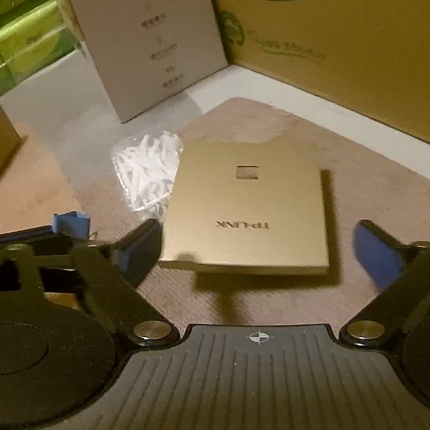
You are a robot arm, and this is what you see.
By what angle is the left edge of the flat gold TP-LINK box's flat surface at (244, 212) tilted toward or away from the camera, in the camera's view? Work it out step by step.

Normal (right, down, forward): x=-0.11, y=-0.57, z=-0.81
Result: 3 degrees away from the camera

